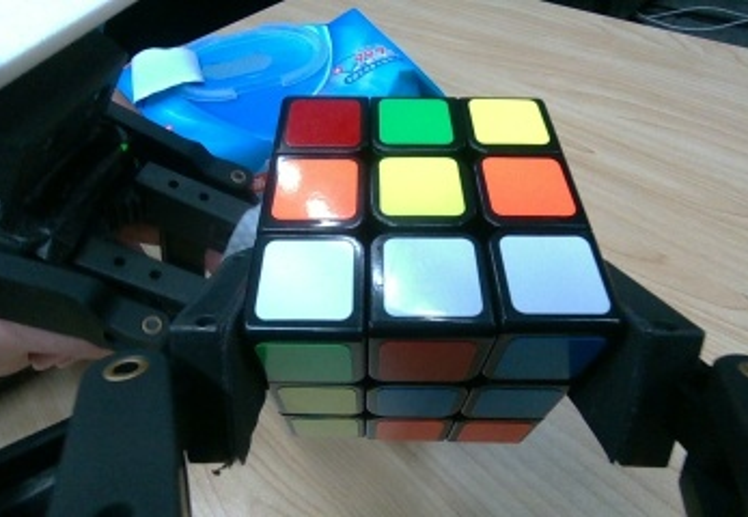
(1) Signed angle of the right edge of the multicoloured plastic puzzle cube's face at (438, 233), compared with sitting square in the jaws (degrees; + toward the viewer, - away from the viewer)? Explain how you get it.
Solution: Normal (right, down, forward): [0.02, -0.52, -0.86]
Line between the fingertips: [1.00, 0.01, 0.03]
Result: 0
